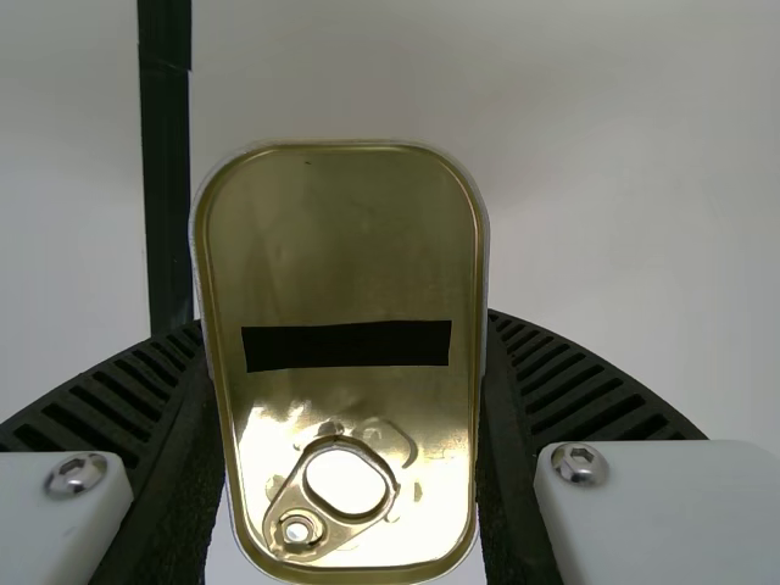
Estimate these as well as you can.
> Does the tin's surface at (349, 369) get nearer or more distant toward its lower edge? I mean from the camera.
More distant
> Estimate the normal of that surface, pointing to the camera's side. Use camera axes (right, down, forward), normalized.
x=0.02, y=0.17, z=-0.98
